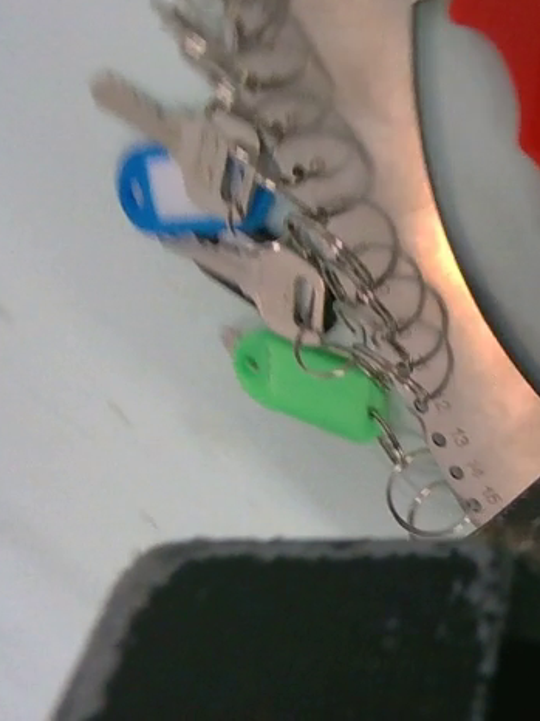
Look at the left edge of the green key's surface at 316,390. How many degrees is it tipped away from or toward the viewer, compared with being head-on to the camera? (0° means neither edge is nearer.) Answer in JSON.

{"direction": "away", "degrees": 41}

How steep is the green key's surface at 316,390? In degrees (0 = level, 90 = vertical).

6°

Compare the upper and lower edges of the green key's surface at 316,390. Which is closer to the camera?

Upper

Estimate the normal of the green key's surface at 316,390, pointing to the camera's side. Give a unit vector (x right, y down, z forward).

(-0.64, 0.36, -0.68)

